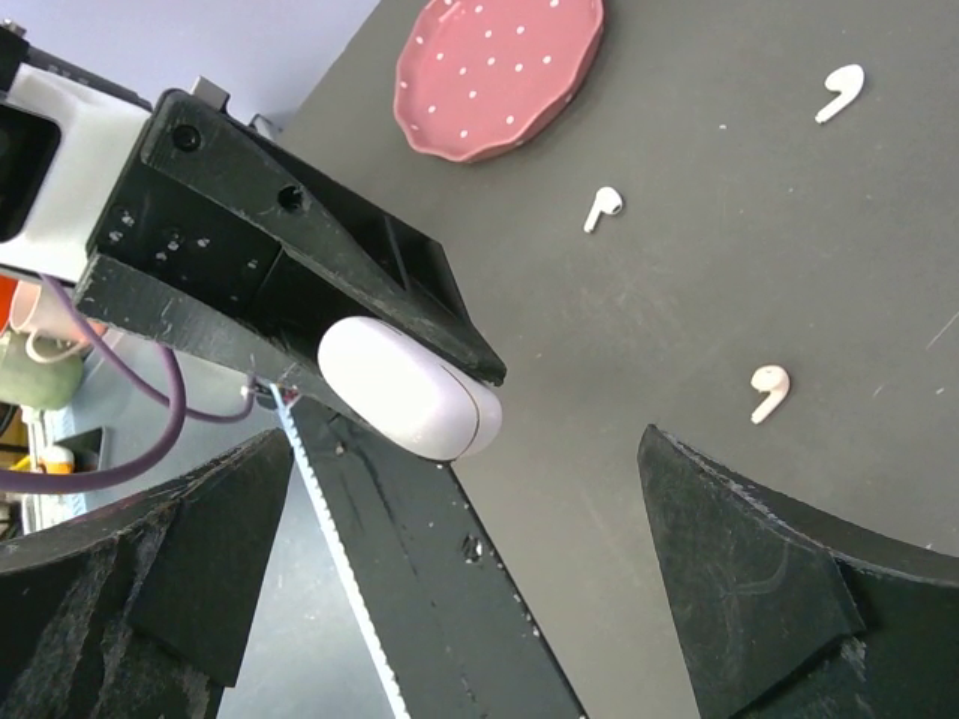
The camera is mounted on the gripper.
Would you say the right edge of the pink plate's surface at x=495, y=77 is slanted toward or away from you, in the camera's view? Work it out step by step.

Normal (right, down, forward): (-0.55, -0.21, -0.81)
Result: Toward

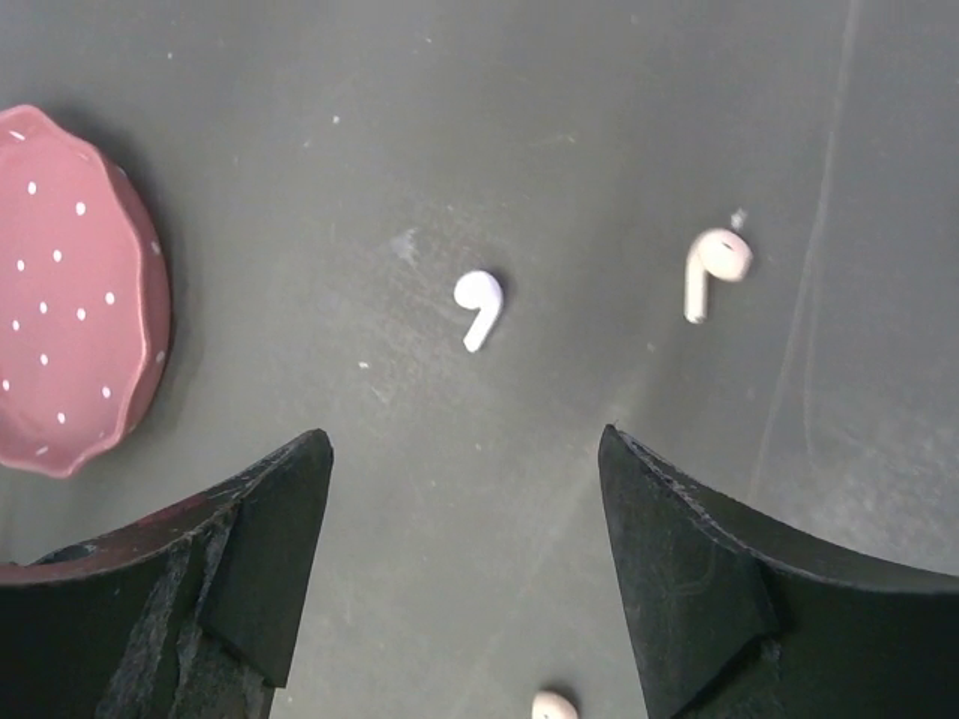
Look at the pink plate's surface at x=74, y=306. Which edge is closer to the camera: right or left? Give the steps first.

Normal (right, down, forward): (-0.39, 0.11, -0.91)
Result: Right

